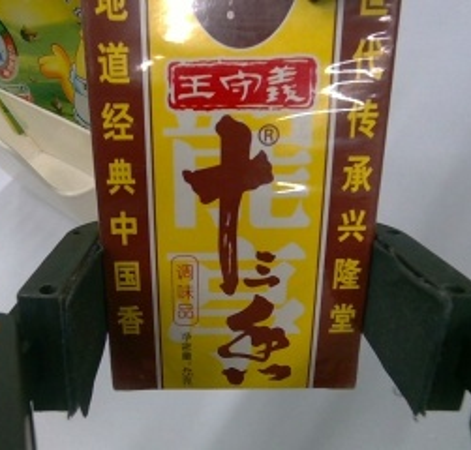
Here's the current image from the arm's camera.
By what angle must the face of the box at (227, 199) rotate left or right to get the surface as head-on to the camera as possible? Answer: Turn it 5 degrees left.
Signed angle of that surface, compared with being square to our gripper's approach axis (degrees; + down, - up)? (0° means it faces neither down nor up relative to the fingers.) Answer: -5
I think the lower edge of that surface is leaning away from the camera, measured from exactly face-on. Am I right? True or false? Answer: True.
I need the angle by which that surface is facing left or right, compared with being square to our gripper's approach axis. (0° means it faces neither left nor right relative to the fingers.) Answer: 0 degrees.
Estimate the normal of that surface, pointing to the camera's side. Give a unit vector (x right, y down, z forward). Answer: [0.11, 0.22, -0.97]
